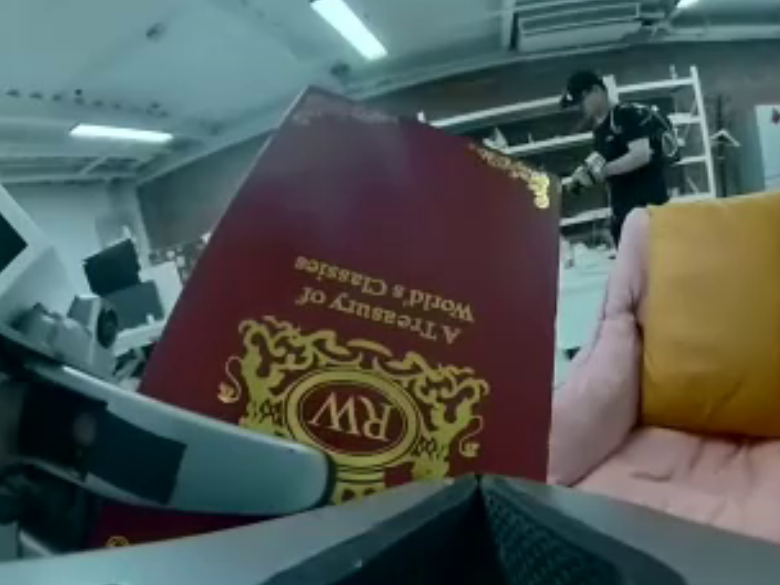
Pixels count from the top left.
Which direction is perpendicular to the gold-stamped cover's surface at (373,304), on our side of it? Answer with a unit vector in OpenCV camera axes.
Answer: x=0.09, y=-0.41, z=-0.91
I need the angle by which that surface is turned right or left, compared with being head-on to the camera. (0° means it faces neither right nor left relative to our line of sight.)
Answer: right by 3 degrees
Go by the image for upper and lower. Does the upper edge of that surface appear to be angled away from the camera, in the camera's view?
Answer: yes
